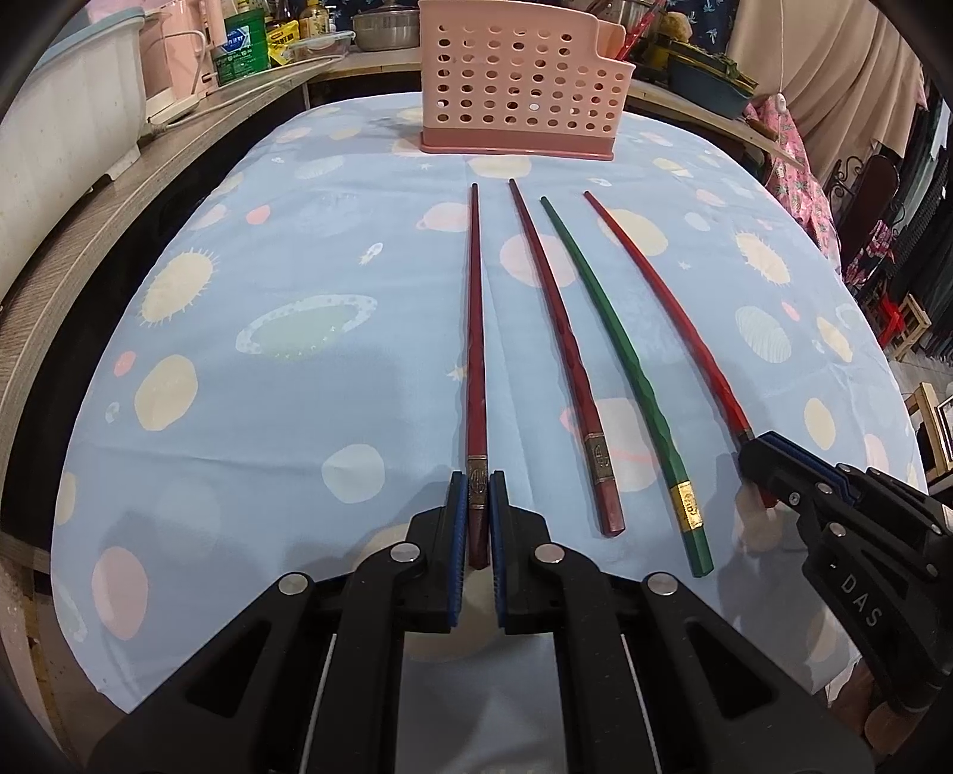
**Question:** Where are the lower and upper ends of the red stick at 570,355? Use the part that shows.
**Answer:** 614,536 and 510,179

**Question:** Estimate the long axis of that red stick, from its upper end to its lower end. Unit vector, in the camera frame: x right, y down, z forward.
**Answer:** x=0.10, y=0.86, z=-0.50

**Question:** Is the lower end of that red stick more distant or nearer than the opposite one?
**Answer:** Nearer

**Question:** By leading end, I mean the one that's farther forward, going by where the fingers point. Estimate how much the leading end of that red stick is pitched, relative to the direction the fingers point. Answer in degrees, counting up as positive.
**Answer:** 44

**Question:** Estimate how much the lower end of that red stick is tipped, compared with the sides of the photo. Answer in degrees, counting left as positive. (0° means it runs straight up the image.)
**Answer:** -16

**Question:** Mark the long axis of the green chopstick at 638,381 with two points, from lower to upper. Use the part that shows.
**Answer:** 704,575 and 541,197

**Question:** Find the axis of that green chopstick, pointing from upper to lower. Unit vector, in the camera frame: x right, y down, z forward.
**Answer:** x=0.18, y=0.85, z=-0.50

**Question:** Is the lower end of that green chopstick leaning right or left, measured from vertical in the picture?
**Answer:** Right

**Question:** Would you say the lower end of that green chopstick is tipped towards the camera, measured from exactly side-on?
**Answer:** Yes

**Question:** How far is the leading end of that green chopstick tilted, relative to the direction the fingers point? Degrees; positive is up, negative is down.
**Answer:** 44

